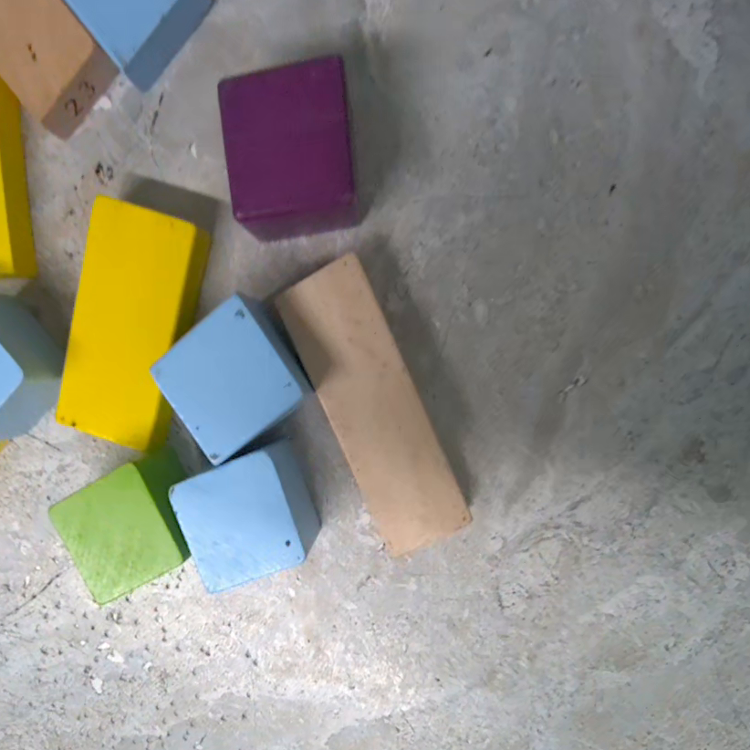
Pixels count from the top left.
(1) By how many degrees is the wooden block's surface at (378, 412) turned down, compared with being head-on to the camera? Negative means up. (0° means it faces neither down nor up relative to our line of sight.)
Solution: 6
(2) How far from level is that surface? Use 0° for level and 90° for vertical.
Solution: 2°
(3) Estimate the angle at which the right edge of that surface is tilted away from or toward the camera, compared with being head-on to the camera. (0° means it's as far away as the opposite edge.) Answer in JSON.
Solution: {"direction": "toward", "degrees": 3}
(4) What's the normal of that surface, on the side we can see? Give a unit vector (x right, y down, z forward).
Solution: x=-0.05, y=0.04, z=-1.00
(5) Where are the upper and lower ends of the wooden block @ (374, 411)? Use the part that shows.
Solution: (311, 275) and (435, 542)
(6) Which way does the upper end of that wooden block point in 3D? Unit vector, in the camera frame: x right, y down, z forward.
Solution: x=-0.45, y=-0.89, z=-0.02
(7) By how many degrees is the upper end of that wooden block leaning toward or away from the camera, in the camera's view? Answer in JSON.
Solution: {"direction": "toward", "degrees": 4}
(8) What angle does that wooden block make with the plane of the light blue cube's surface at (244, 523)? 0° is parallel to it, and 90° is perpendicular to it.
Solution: 0°
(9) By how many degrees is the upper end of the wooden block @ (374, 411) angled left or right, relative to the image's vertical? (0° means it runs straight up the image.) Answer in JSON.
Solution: {"direction": "left", "degrees": 25}
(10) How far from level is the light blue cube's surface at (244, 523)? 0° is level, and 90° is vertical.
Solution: 0°
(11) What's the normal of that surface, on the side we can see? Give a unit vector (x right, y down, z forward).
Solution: x=-0.01, y=0.03, z=-1.00
